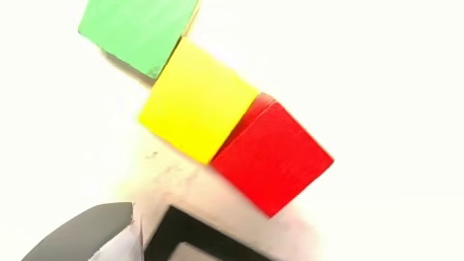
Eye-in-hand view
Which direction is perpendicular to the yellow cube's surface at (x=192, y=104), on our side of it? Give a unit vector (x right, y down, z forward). (0.05, 0.18, -0.98)
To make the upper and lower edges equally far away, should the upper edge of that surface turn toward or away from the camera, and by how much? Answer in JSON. {"turn": "away", "degrees": 7}
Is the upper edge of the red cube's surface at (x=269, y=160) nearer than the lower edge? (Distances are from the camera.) Yes.
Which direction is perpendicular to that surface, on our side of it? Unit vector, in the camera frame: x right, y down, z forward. (0.06, 0.18, -0.98)
